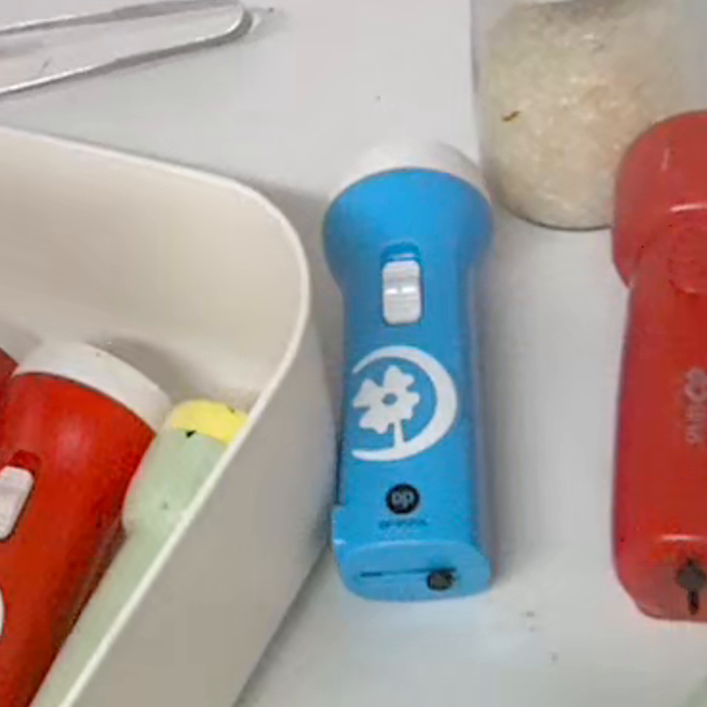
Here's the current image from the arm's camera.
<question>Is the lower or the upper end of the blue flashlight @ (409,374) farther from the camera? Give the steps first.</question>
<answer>Ends: upper (410,146); lower (409,601)
Axis, lower to upper (right, down, forward): [0.02, -0.83, 0.56]
Result: The upper end.</answer>
